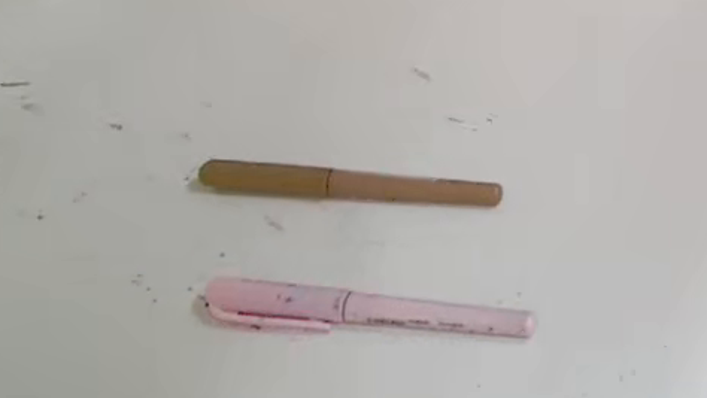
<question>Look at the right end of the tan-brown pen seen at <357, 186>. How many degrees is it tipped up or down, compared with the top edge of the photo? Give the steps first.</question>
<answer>Ends: right <502, 197>; left <195, 175>
Result: 4° down.</answer>
